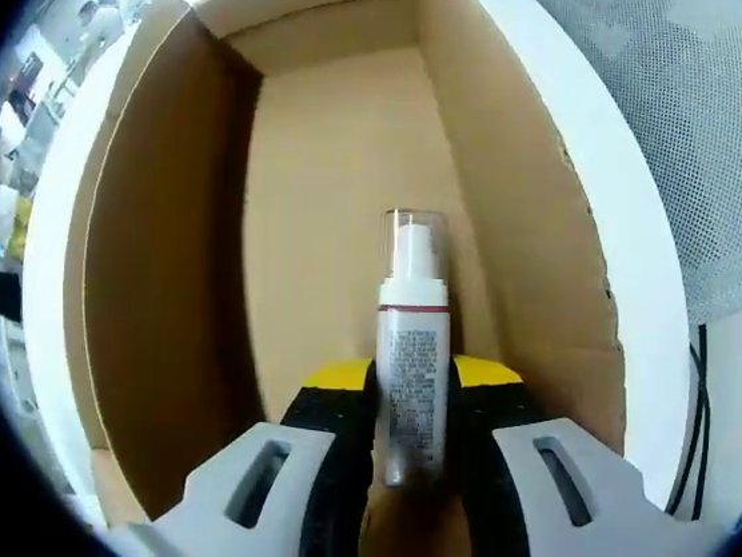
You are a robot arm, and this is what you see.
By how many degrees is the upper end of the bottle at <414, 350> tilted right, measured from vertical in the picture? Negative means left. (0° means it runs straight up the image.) 0
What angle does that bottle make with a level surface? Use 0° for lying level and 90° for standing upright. 7°.
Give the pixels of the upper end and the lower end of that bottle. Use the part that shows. <414, 210> and <413, 486>
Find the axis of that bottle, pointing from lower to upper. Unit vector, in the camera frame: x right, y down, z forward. (0.05, -0.97, 0.23)
